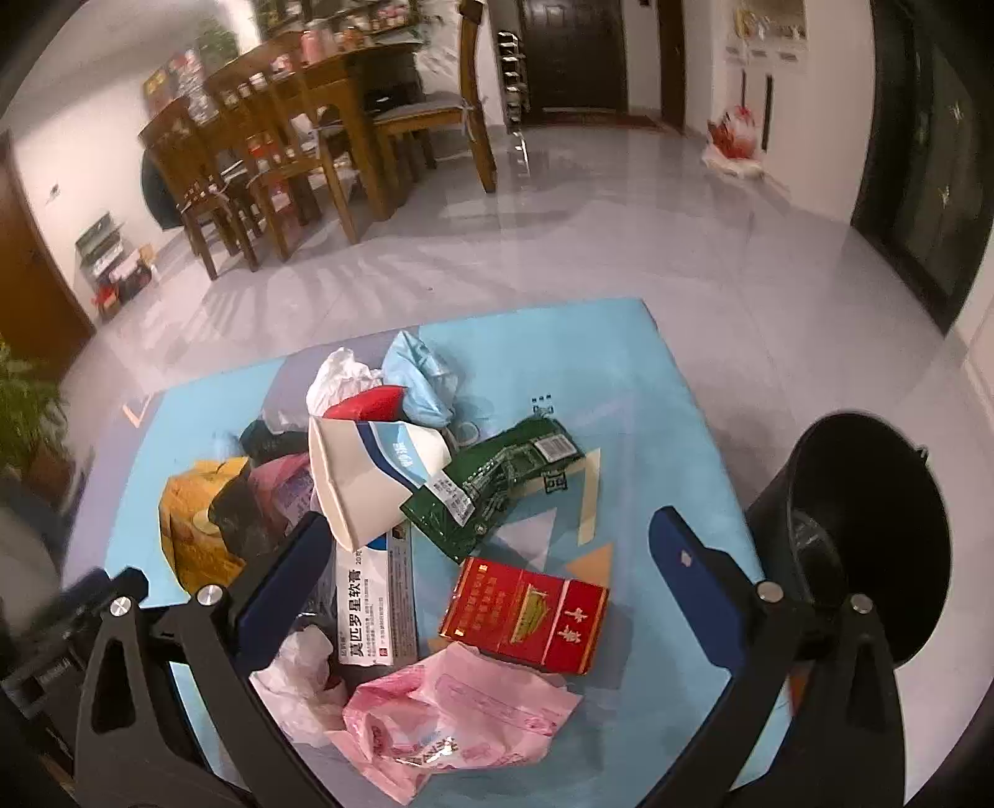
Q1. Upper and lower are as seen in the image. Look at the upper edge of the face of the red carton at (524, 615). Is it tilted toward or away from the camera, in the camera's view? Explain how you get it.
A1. Normal (right, down, forward): [-0.04, -0.66, -0.75]
Result: Away

